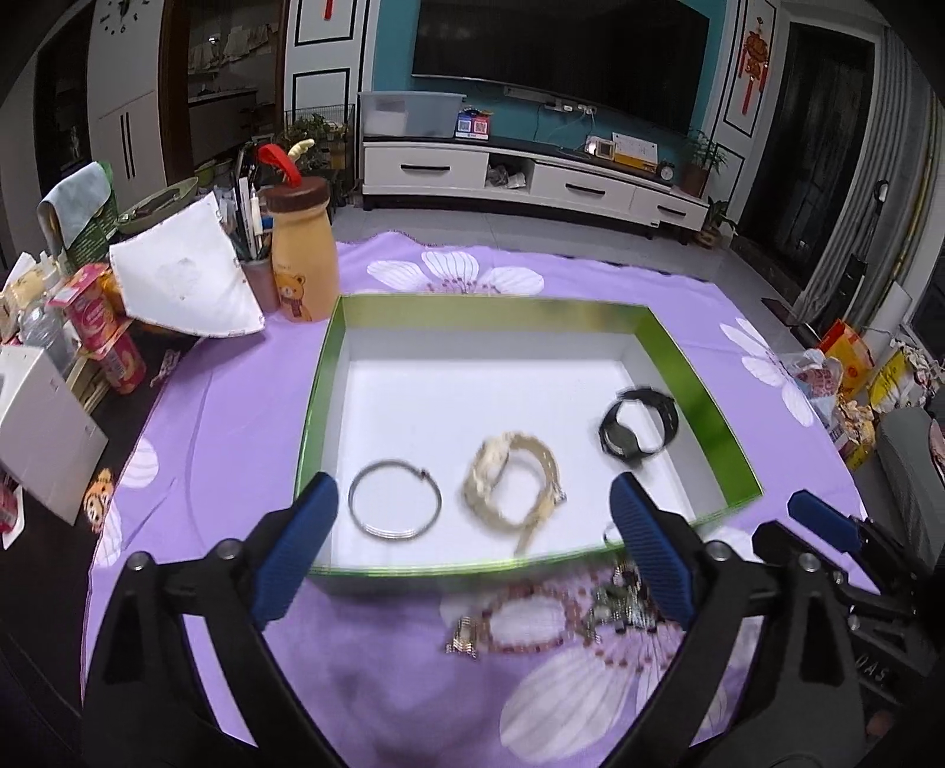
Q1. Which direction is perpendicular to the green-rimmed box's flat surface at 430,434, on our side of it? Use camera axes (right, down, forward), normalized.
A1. x=0.12, y=-0.68, z=-0.72

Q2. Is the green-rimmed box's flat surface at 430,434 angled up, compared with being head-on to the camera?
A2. yes

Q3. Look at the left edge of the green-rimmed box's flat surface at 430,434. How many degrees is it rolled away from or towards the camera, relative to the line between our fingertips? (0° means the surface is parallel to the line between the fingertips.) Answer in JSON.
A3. {"direction": "towards", "degrees": 6}

